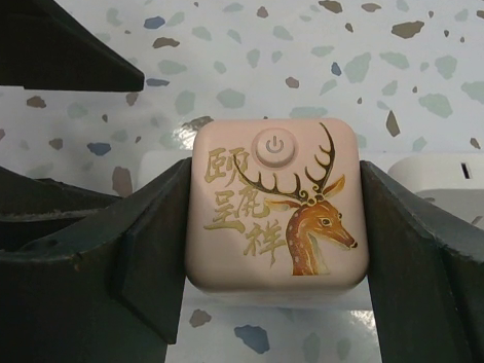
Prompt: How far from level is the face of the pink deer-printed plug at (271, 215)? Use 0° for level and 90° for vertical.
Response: 2°.

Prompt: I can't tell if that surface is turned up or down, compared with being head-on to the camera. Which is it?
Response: Up.

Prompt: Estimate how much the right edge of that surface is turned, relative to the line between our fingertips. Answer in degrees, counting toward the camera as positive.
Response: 0

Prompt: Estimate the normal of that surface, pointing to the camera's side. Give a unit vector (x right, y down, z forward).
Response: (-0.10, -0.32, -0.94)

